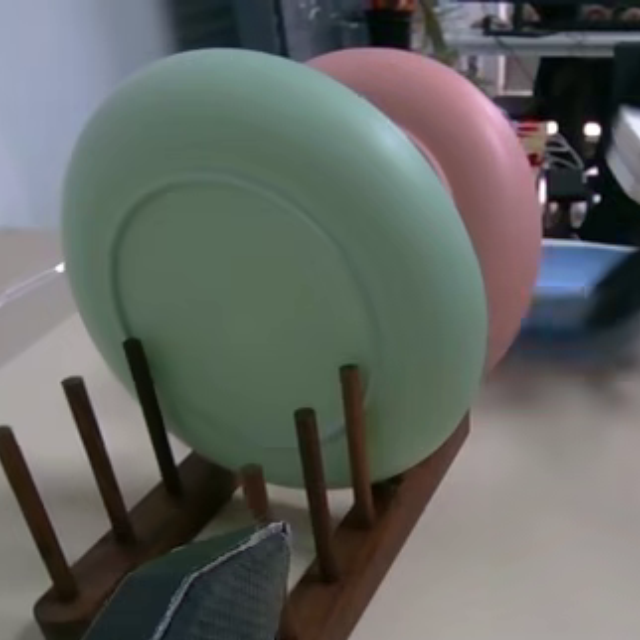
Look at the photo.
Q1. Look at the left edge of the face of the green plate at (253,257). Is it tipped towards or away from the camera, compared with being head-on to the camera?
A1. away from the camera

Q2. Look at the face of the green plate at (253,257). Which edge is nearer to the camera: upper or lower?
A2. the upper edge

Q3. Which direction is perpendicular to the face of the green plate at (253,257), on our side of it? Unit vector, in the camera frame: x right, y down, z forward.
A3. [-0.43, 0.40, -0.81]

